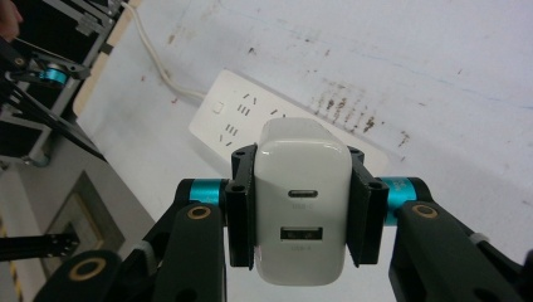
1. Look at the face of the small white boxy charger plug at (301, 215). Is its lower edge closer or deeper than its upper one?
Deeper
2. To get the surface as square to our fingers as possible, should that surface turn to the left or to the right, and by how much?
Turn it 1 degree right
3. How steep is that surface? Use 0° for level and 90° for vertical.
39 degrees
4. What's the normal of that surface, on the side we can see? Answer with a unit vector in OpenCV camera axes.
x=-0.01, y=0.24, z=-0.97
